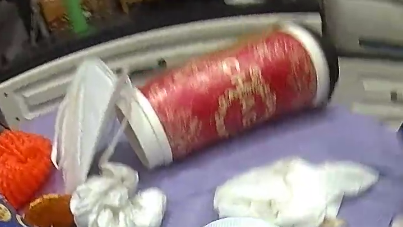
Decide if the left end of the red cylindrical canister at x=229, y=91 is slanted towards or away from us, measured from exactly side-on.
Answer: towards us
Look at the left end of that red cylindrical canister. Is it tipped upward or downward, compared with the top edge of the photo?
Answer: downward
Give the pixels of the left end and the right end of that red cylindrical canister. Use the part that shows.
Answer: x=130, y=141 and x=334, y=53
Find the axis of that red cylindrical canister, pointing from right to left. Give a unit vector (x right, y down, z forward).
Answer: [-0.86, 0.43, -0.25]
